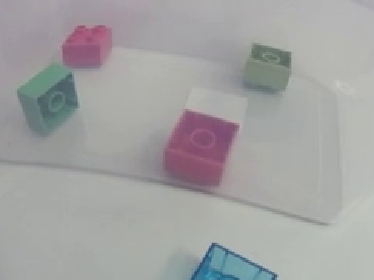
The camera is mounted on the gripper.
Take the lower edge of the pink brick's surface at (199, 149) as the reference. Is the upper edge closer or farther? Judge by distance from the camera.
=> closer
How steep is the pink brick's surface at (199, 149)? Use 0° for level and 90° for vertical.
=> 84°
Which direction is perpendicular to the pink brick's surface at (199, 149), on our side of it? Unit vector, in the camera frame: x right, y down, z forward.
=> (-0.24, 0.75, -0.61)
